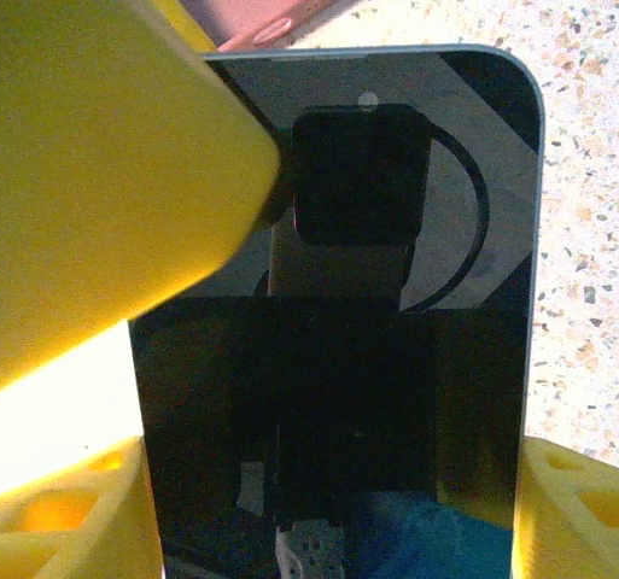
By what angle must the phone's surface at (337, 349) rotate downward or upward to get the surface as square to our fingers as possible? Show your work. Normal (right, down, forward): (-0.05, 0.21, -0.98)
Fingers: (0.05, -0.43, 0.90)
Result: turn it 14 degrees downward
